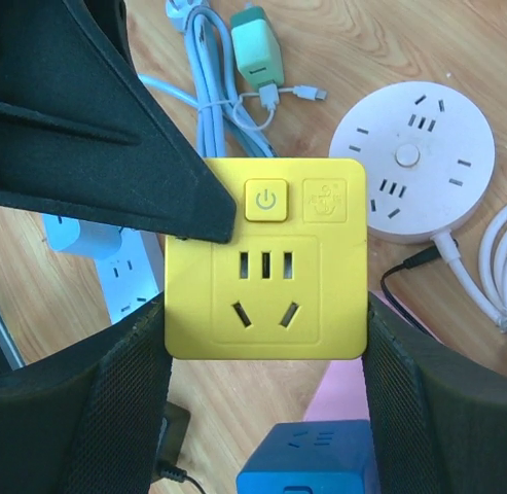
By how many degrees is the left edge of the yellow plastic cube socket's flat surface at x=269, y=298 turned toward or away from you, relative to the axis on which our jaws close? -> 0 degrees.
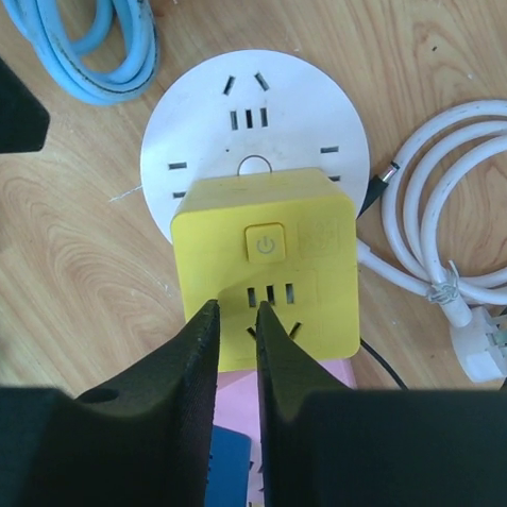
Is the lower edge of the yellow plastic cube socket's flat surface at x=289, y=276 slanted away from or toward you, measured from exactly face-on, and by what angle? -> Away from me by 20 degrees.
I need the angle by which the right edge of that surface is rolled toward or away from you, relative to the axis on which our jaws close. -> Away from me by 1 degree.
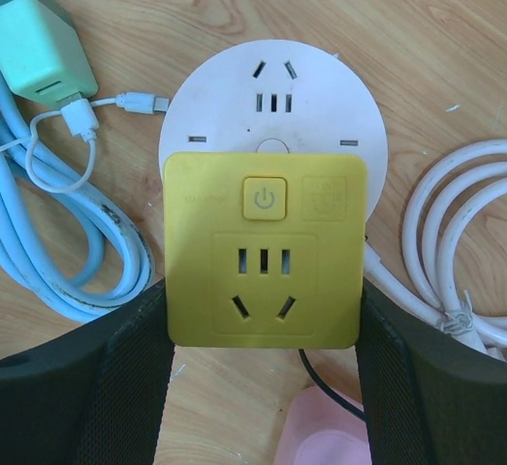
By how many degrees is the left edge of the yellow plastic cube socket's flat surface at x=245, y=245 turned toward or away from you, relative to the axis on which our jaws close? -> Away from me by 1 degree.
